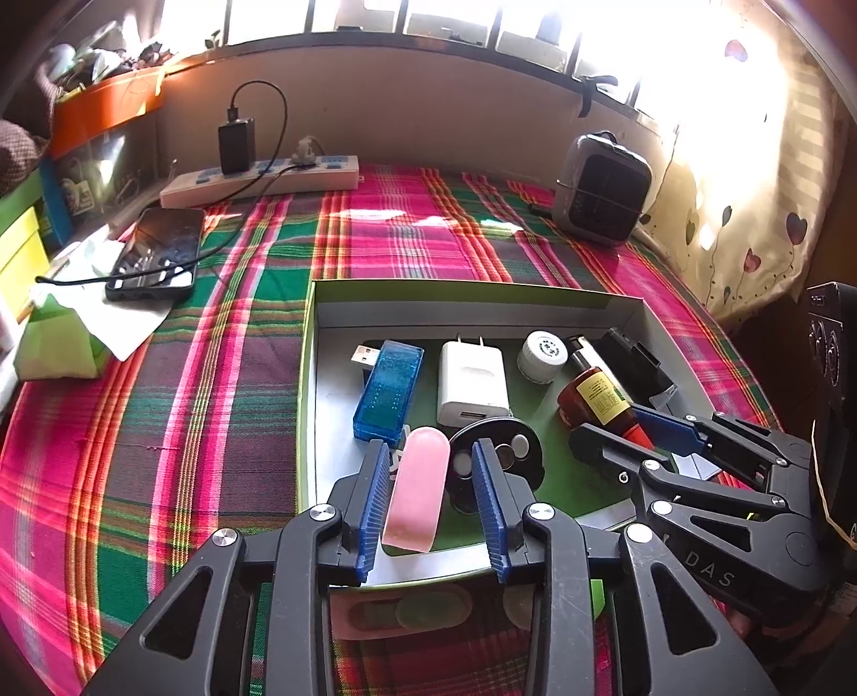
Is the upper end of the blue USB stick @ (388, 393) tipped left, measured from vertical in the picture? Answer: no
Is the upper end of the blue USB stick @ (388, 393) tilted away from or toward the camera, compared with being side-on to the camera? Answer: away from the camera
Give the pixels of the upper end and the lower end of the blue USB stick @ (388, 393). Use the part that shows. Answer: (405, 342) and (372, 444)
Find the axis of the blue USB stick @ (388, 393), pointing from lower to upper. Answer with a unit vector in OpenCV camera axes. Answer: x=0.20, y=-0.73, z=0.66
